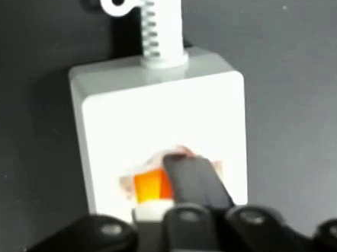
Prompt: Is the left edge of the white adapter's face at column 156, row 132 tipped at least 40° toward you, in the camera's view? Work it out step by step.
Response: Normal (right, down, forward): x=0.29, y=0.34, z=-0.89
Result: No

